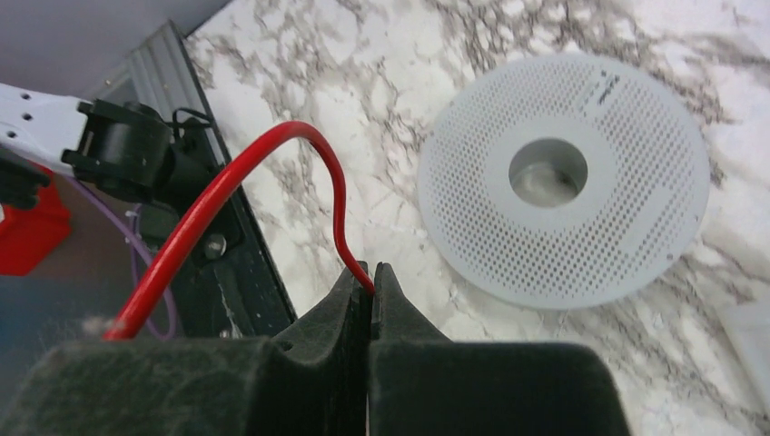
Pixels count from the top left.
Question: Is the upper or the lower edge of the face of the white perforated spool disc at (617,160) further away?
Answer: the upper edge

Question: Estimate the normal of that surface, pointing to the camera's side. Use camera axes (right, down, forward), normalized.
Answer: [-0.33, -0.24, -0.91]

